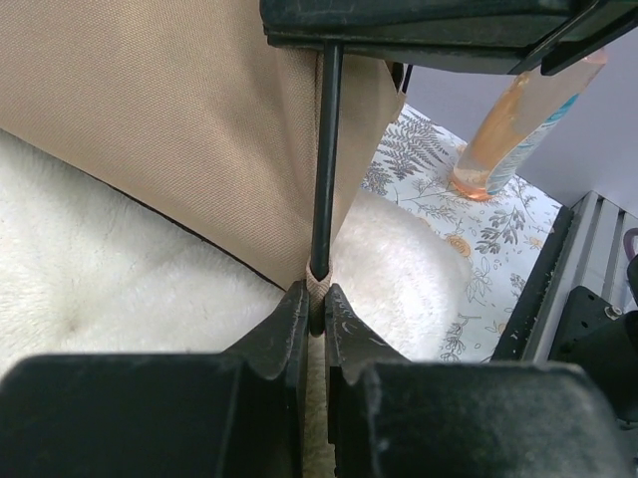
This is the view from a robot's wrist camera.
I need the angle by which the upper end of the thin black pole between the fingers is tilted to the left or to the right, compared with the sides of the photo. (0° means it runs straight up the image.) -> 4 degrees to the right
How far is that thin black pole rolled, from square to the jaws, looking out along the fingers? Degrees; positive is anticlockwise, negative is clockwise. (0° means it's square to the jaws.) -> -4
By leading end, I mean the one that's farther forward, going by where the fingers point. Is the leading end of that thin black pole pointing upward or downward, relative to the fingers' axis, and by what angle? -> 56 degrees upward
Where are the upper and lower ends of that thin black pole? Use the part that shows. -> 335,42 and 317,280
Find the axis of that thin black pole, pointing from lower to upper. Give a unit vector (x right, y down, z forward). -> [0.07, -0.96, -0.26]
